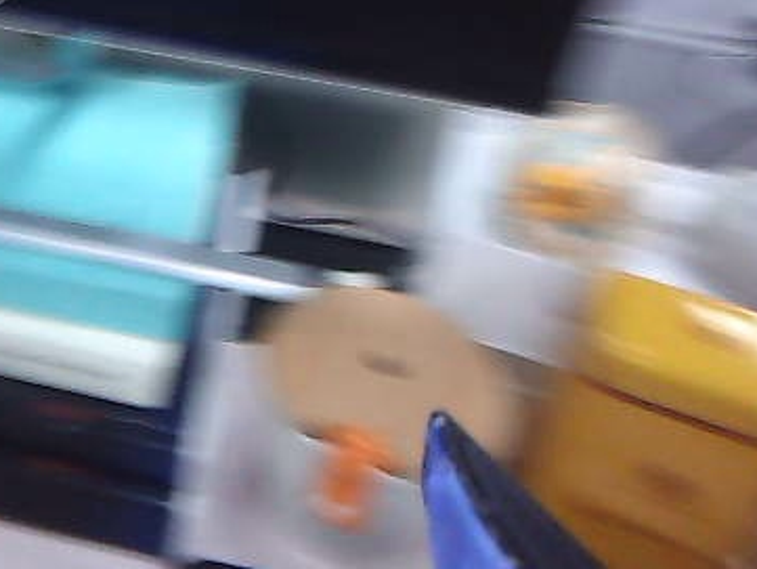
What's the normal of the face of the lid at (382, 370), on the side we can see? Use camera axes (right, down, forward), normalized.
[0.25, -0.72, -0.64]

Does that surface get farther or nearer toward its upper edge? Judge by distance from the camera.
Farther.

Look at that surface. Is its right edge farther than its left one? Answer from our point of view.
Yes.

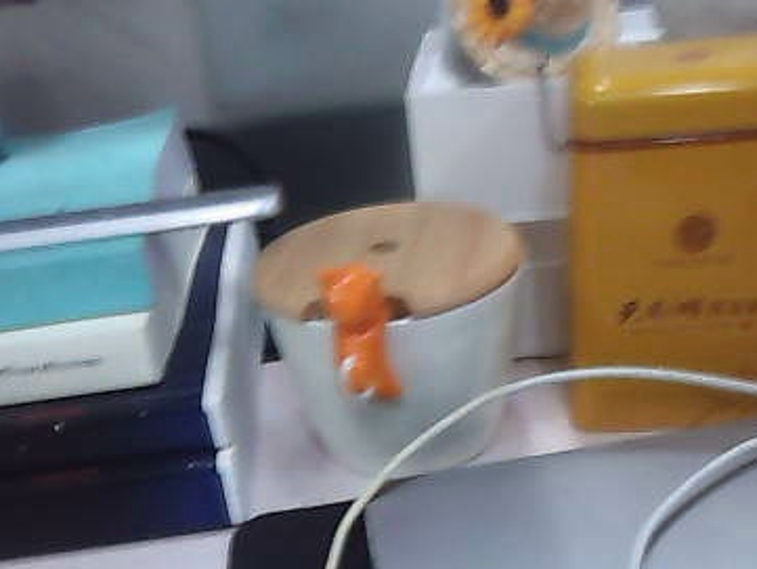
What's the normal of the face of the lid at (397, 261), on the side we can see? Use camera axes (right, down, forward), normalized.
[-0.11, -0.88, -0.46]

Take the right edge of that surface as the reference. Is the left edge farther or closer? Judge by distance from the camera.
Farther.

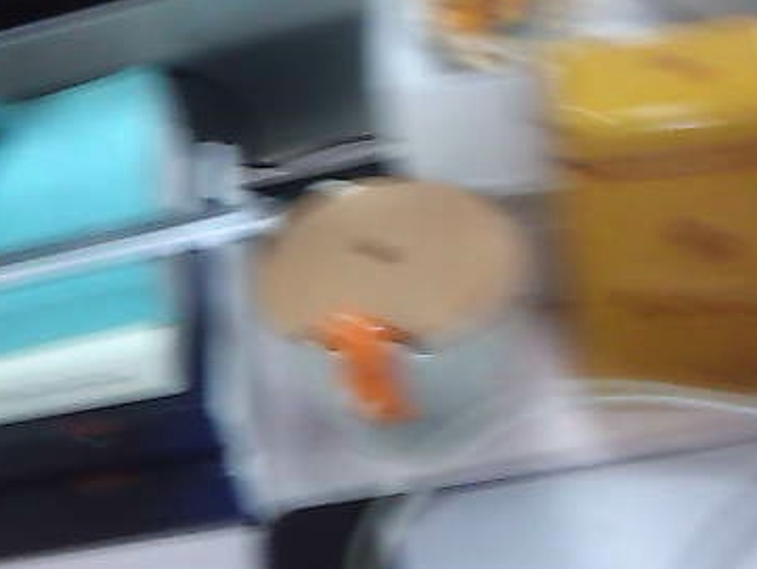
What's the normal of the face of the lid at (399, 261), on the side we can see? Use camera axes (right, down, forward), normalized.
[-0.13, -0.73, -0.67]

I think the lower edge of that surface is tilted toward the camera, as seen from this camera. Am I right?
Yes.

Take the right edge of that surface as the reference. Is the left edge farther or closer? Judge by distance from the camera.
Farther.

